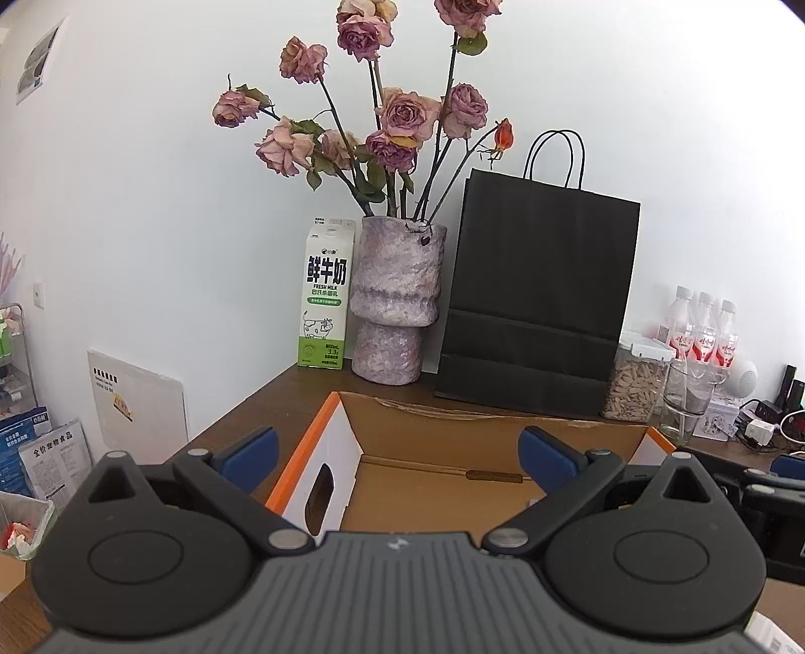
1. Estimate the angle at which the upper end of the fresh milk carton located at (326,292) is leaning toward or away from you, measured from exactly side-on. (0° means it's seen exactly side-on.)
8° toward me.
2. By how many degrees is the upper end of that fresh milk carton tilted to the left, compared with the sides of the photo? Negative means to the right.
-6
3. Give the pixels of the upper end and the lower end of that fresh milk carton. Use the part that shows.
(334,218) and (320,367)
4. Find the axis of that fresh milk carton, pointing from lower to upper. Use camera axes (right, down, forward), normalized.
(0.13, -0.97, -0.20)
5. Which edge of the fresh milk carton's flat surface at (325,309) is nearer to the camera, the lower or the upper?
The upper edge.
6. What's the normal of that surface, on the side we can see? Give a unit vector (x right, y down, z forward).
(0.07, 0.22, -0.97)
